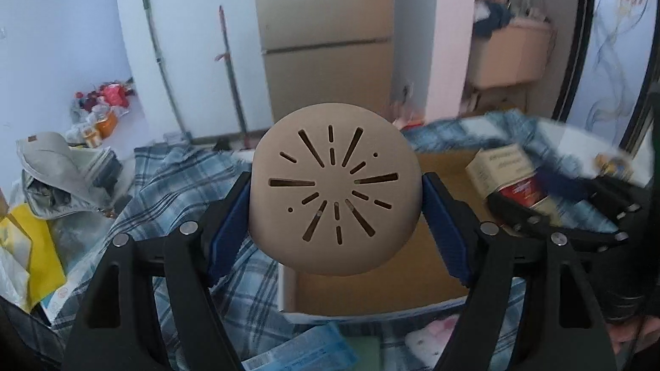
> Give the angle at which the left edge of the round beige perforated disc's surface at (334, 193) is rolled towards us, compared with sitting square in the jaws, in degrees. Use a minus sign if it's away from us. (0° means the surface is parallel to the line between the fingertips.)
3
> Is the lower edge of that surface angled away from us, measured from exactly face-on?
no
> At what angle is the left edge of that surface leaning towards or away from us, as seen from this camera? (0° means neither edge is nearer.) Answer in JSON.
{"direction": "towards", "degrees": 2}
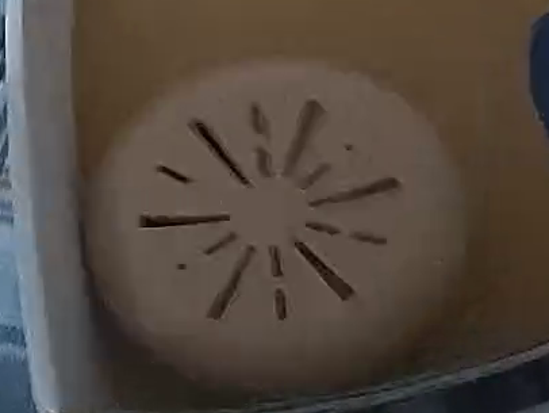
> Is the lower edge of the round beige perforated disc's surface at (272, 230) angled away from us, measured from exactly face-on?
no
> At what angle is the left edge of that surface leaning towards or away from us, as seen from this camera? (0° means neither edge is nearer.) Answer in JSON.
{"direction": "none", "degrees": 0}
